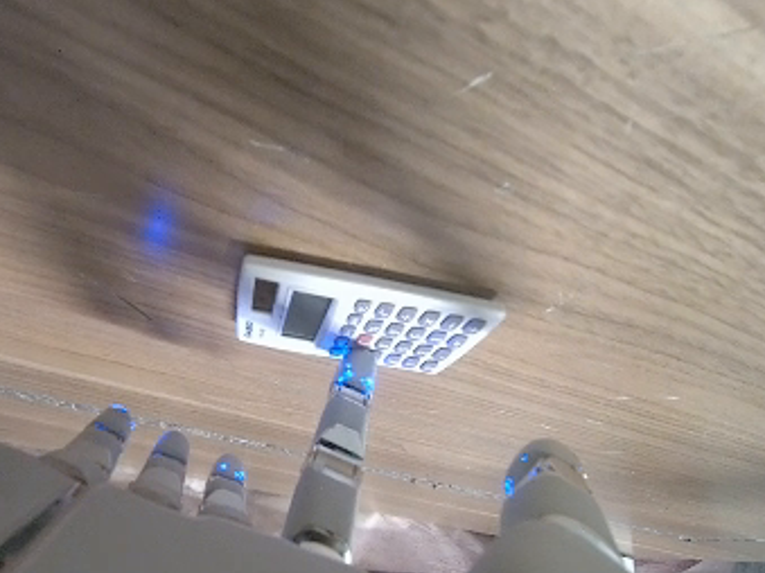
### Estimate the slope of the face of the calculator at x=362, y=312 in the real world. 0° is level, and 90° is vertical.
6 deg

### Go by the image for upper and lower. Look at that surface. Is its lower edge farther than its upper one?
Yes

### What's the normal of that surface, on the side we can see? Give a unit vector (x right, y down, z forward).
(-0.06, 0.82, -0.57)

